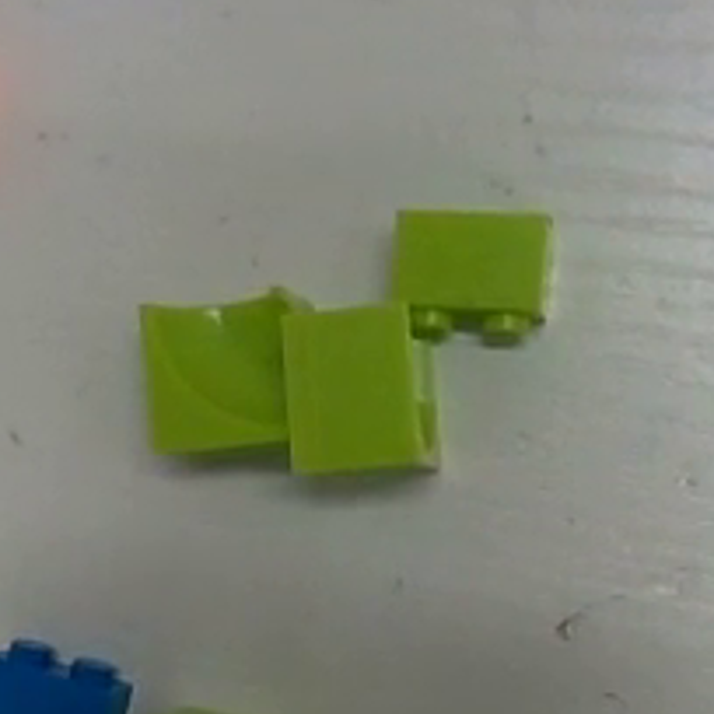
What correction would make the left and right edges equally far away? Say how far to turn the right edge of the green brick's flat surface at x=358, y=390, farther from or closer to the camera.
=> turn it farther from the camera by 7°
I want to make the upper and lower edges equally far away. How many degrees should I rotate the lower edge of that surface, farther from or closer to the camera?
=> turn it farther from the camera by 1°
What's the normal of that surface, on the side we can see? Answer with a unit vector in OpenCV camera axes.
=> (-0.11, -0.05, -0.99)
